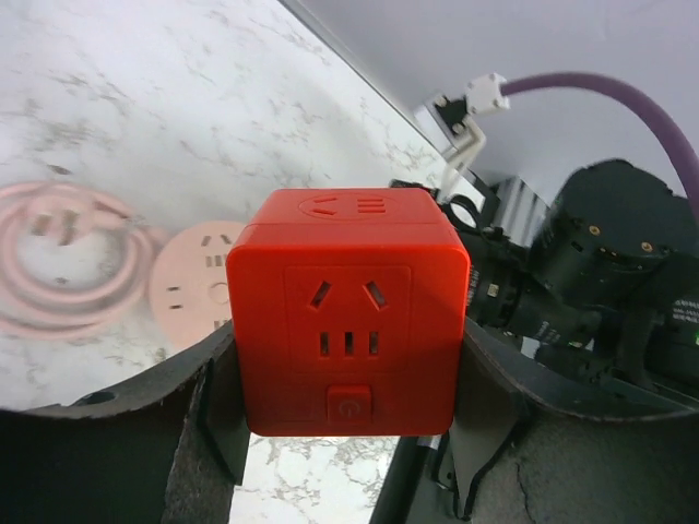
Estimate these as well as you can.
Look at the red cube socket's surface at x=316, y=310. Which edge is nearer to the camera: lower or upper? upper
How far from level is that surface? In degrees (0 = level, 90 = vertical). 46 degrees
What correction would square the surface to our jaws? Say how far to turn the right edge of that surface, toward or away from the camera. 0 degrees
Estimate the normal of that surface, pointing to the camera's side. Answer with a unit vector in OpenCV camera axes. (-0.02, 0.34, -0.94)
